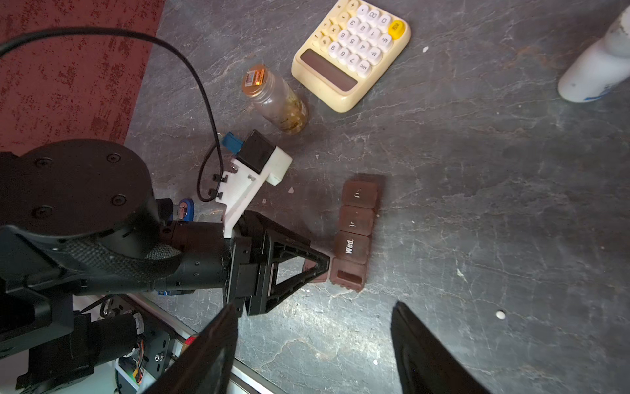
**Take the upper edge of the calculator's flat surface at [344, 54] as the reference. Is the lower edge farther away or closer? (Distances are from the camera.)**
closer

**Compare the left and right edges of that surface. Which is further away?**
left

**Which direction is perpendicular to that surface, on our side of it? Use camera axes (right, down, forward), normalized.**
[-0.41, -0.16, -0.90]

